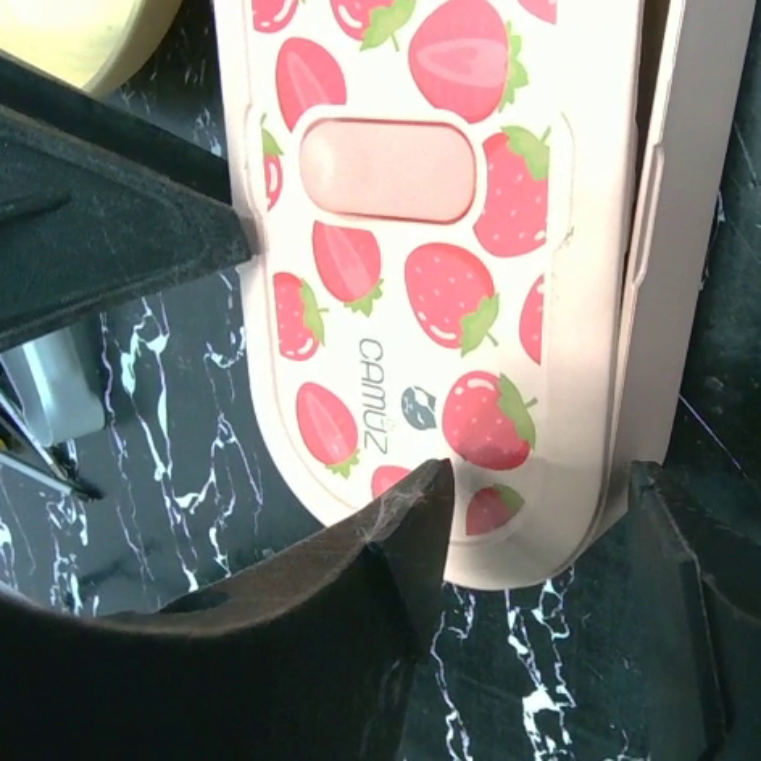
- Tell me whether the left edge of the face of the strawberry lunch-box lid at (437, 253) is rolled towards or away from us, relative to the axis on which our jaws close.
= Away from us
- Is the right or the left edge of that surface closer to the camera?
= The right edge
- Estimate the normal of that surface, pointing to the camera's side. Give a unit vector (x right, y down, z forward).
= x=-0.66, y=0.25, z=-0.71
